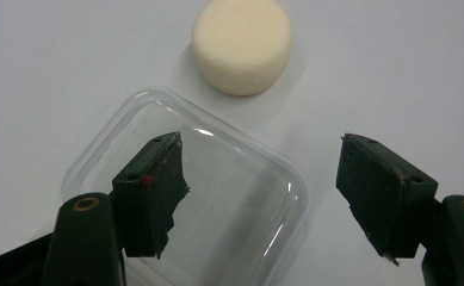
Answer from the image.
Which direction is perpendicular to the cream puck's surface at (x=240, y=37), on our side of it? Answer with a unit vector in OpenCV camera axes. [-0.07, -0.31, -0.95]
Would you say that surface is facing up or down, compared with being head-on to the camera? Up
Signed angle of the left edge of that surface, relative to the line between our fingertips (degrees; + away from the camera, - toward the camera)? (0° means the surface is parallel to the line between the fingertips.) 3
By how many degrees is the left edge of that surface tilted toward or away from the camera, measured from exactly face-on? 3 degrees away
